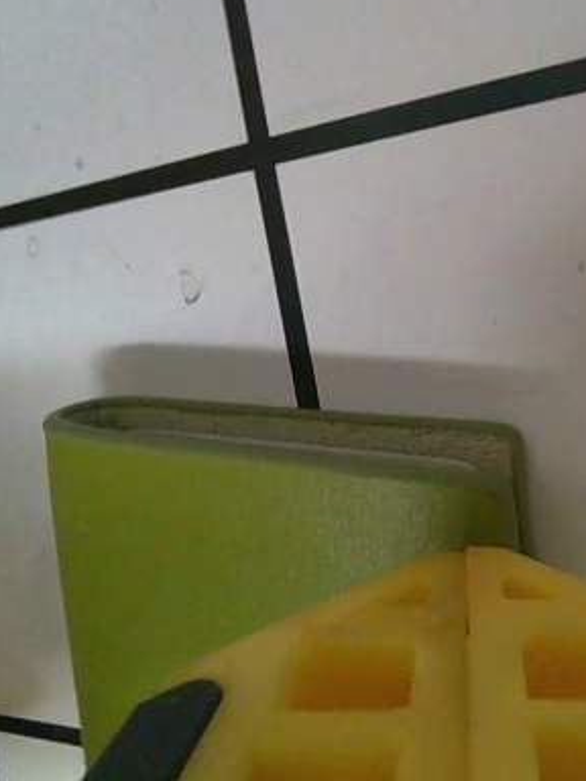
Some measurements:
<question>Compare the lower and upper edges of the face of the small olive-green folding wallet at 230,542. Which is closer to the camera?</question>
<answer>The upper edge.</answer>
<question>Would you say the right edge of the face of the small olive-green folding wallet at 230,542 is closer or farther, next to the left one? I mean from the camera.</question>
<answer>Closer.</answer>
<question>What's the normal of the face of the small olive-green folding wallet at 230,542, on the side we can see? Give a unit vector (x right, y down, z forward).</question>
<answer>x=-0.56, y=0.25, z=-0.79</answer>
